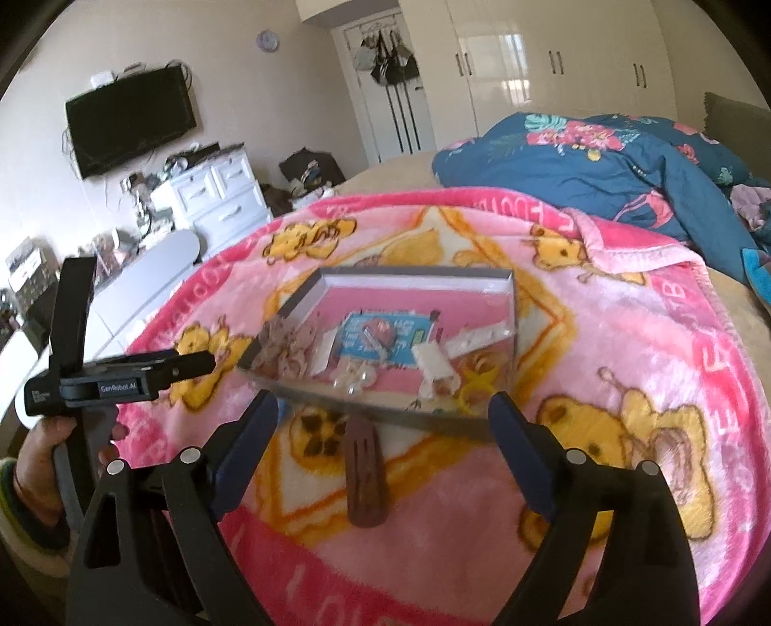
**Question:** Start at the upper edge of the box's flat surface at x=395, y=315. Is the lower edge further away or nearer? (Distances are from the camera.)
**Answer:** Nearer

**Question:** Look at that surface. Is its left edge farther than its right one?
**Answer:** Yes

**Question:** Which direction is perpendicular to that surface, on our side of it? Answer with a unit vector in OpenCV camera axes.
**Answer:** (-0.20, -0.77, -0.61)

